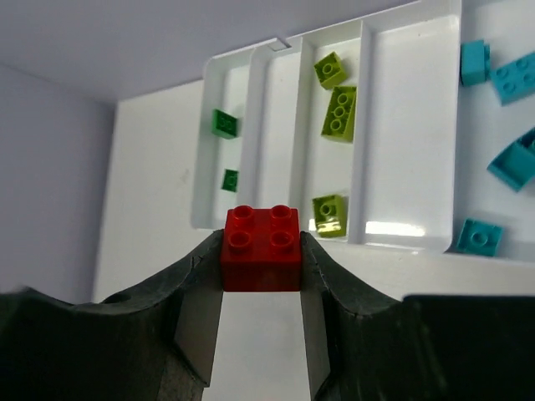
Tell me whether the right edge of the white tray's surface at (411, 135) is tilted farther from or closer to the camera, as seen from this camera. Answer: closer to the camera
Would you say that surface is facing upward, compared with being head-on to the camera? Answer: yes
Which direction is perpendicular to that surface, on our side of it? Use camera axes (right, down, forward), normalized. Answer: x=-0.57, y=-0.11, z=-0.81
